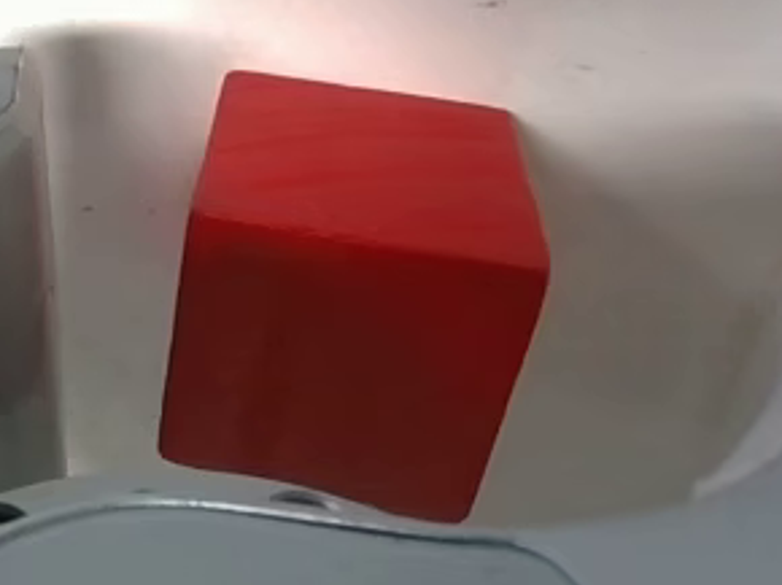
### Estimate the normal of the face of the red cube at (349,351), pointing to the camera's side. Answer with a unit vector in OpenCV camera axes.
x=0.01, y=0.53, z=-0.84

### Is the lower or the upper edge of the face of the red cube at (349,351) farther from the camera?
lower

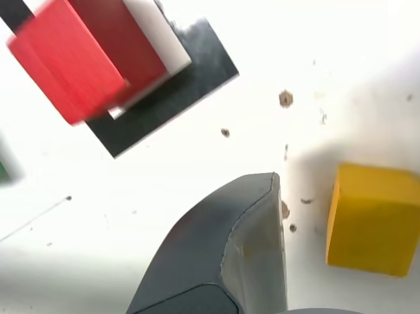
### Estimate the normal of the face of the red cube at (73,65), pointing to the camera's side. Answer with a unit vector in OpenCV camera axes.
x=-0.32, y=0.34, z=-0.88

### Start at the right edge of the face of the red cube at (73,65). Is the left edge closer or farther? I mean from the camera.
farther

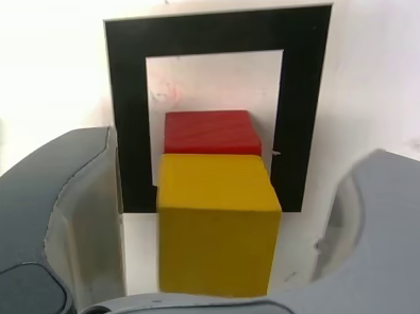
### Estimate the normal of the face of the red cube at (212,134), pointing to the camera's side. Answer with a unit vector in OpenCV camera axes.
x=0.04, y=-0.88, z=-0.47

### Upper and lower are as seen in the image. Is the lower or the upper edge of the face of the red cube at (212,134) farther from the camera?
upper

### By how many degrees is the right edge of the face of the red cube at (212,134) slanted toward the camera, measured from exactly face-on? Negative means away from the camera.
-5

